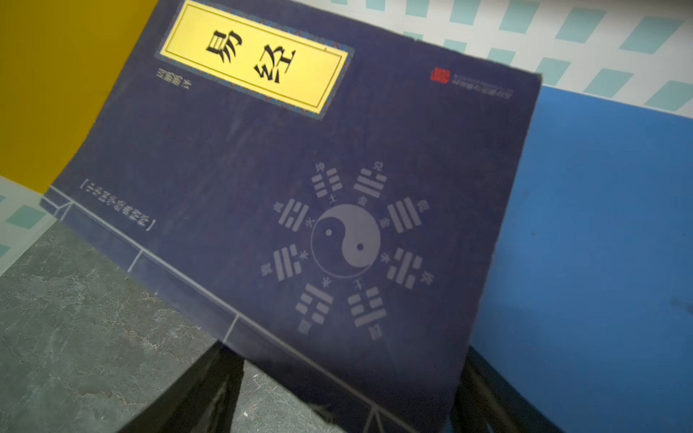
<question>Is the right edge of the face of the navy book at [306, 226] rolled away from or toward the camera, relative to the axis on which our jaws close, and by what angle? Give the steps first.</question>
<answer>Normal (right, down, forward): [-0.14, -0.29, -0.95]
Line between the fingertips: [1.00, 0.00, 0.03]
Result: 10 deg toward the camera</answer>
